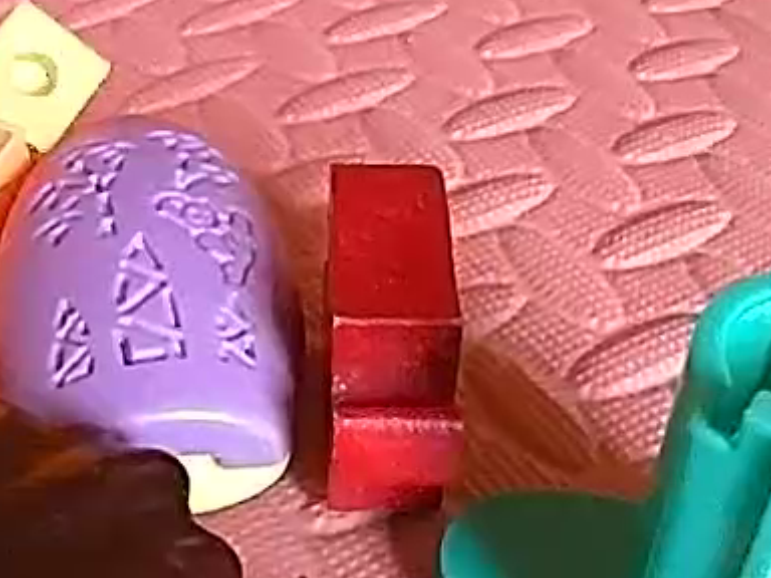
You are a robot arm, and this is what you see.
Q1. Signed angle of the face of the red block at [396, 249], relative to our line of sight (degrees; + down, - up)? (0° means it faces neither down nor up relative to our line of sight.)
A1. -49

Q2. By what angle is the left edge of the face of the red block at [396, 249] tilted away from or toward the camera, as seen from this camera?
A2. 2° toward

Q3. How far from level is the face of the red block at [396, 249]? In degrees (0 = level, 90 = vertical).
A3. 1°

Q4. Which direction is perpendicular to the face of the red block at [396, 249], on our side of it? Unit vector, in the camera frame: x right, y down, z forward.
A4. (0.01, -0.74, -0.67)

